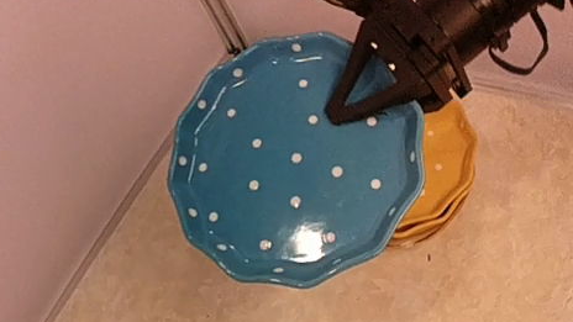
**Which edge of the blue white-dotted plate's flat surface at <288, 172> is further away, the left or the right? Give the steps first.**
Normal (right, down, forward): x=-0.25, y=-0.33, z=-0.91
Result: the left edge

